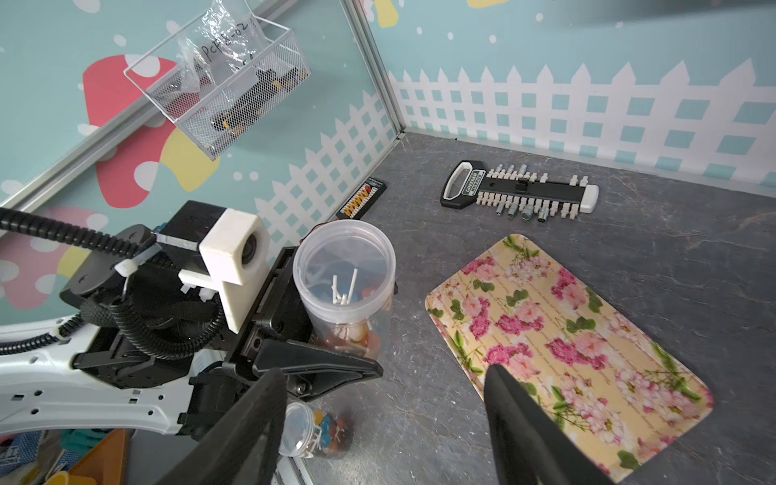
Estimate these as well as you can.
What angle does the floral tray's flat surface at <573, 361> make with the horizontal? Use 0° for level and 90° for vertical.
0 degrees.
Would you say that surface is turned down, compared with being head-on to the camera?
No.
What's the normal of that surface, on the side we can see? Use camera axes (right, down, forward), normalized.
x=-0.38, y=-0.58, z=-0.72
